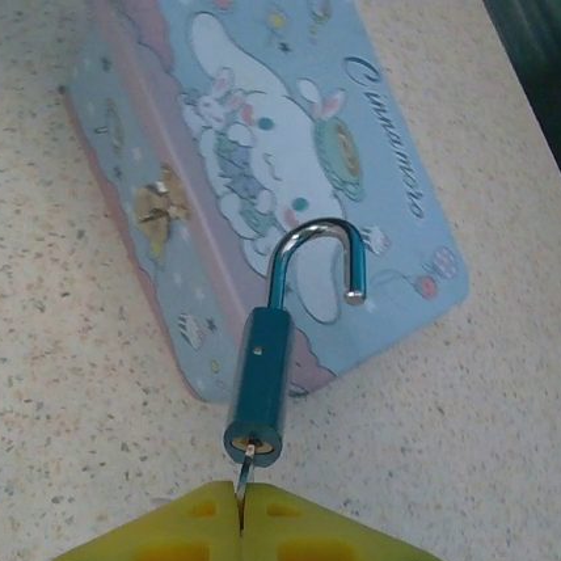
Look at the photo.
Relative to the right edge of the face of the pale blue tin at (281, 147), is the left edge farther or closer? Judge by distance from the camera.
Closer
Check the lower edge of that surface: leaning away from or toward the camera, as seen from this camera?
Toward the camera
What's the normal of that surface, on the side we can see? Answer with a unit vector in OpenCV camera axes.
(0.56, -0.25, -0.79)
